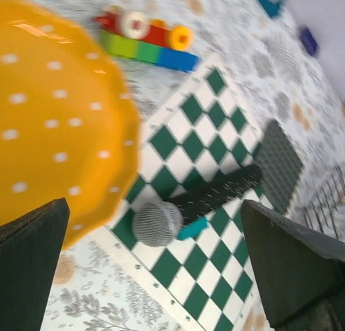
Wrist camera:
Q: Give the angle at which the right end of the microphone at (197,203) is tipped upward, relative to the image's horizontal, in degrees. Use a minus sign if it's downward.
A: 28
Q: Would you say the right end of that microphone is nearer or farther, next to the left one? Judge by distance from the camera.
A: Farther
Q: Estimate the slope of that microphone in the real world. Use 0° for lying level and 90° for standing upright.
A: 4 deg
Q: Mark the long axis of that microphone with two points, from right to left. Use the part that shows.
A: (261,170) and (134,236)
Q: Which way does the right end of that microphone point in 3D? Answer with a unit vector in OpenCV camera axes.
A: [0.67, -0.24, 0.70]
